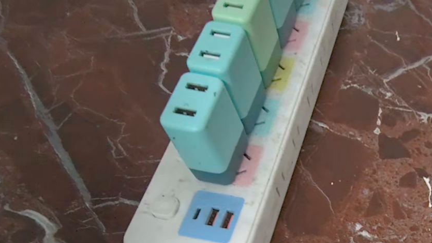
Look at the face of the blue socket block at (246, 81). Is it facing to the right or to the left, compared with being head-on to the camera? To the right.
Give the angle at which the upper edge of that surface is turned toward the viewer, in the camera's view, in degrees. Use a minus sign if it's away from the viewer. 4
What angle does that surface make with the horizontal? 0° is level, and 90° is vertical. 89°.
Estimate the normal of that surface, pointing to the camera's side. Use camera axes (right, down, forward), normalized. [0.86, 0.04, -0.51]
